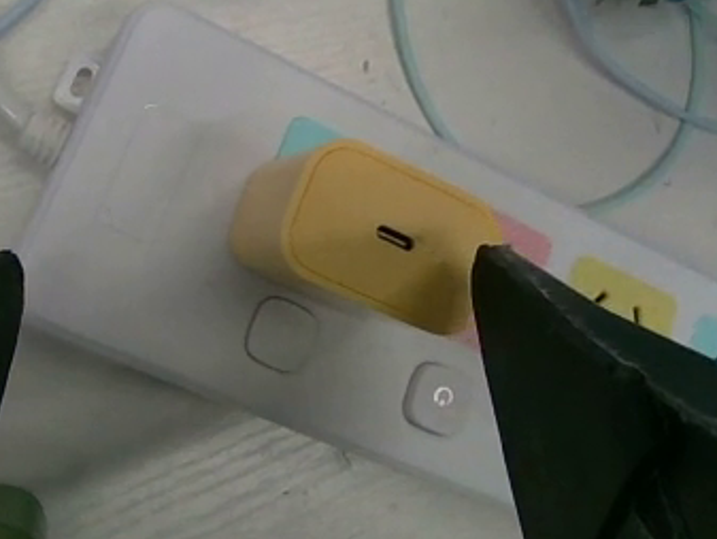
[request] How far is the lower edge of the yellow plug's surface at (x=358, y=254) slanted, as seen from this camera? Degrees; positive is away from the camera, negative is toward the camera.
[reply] 1
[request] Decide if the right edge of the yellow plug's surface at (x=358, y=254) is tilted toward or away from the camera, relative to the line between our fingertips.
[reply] Away.
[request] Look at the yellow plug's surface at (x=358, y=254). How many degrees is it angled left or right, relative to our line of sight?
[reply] 22° right.
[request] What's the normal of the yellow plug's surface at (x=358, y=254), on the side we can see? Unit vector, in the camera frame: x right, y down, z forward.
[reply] x=0.37, y=0.03, z=-0.93
